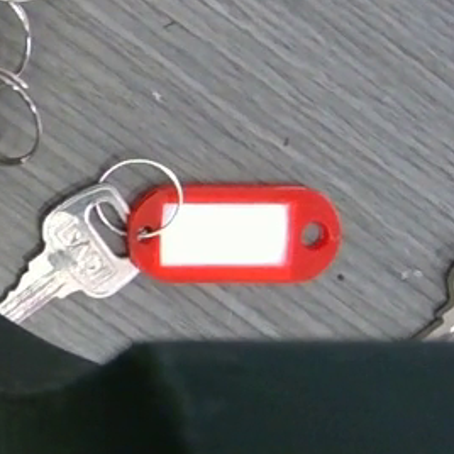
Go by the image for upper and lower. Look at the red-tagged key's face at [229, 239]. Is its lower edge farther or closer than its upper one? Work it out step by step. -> Normal (right, down, forward): [0.52, 0.17, -0.84]
Result: farther
